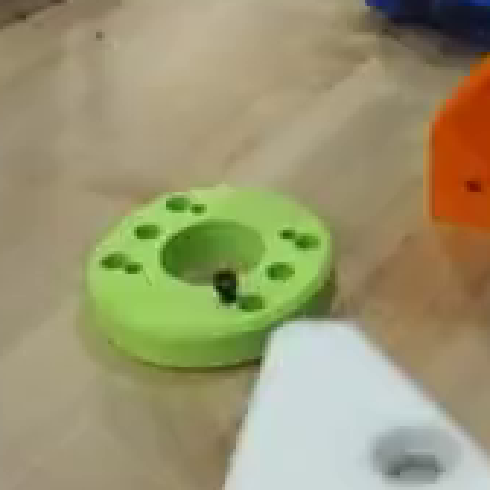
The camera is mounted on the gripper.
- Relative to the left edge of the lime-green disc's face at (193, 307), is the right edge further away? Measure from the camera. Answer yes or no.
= no
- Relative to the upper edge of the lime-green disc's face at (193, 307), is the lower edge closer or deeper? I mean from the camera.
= closer
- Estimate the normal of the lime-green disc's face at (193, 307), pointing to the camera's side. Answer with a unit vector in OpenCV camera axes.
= (-0.11, -0.77, -0.63)
